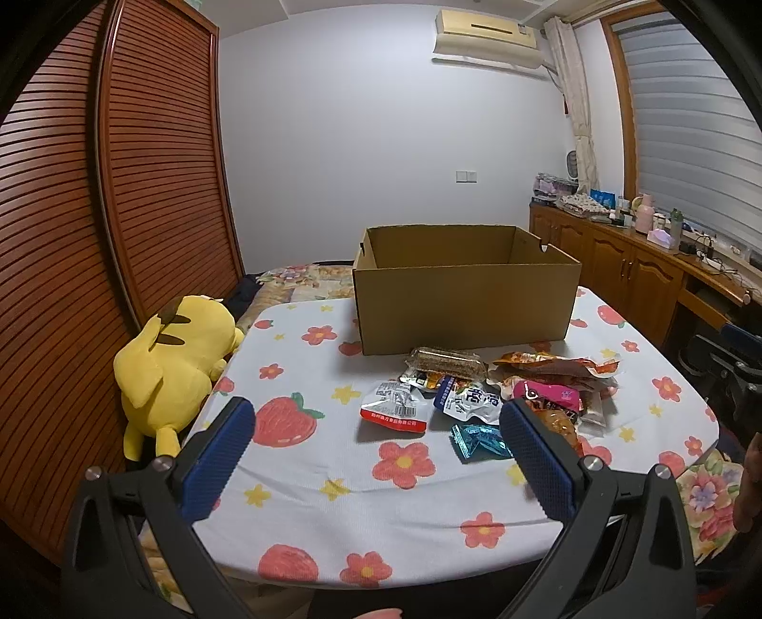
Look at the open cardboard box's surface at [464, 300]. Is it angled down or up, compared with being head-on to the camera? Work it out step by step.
Normal (right, down, forward): [0.00, 0.50, -0.87]
Result: down
